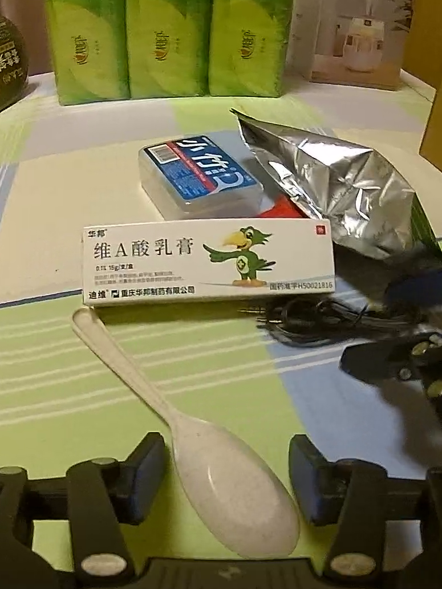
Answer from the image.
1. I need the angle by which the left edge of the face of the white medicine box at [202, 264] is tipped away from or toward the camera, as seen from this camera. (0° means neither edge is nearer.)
4° toward the camera.
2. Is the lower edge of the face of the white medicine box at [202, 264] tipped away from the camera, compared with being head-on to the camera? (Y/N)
N
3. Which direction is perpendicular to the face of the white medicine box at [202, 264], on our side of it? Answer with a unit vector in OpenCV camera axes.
x=0.11, y=-0.15, z=-0.98
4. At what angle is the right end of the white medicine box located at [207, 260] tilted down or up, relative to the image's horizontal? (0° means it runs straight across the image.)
4° up.
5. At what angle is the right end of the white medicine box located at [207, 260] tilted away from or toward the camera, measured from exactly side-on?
6° away from the camera.
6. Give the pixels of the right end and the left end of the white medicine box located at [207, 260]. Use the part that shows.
[334, 255] and [79, 271]
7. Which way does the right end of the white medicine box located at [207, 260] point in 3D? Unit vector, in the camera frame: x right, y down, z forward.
x=0.99, y=-0.07, z=0.12
